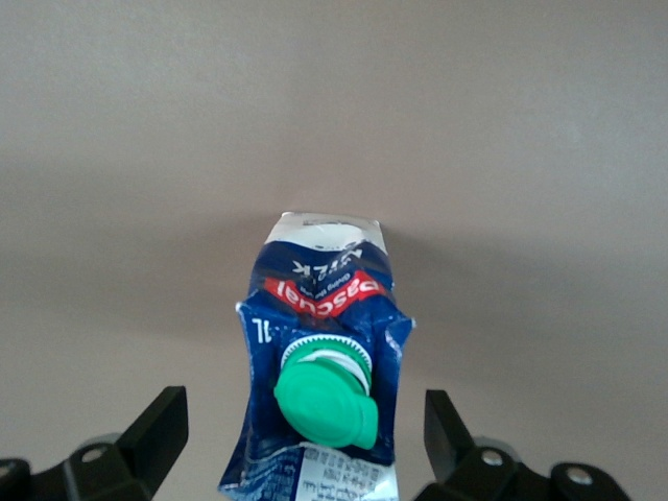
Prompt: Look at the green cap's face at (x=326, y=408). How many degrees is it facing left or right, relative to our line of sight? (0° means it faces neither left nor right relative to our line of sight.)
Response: left by 18°

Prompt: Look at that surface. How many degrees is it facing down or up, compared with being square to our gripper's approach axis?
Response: down by 7°

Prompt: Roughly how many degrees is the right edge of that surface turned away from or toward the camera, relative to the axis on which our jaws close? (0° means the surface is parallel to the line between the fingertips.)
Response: toward by 14°

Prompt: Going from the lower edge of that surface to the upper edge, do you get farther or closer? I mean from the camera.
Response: closer

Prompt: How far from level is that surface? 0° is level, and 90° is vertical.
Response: 13°

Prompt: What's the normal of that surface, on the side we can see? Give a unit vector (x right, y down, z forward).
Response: [-0.24, 0.22, -0.95]

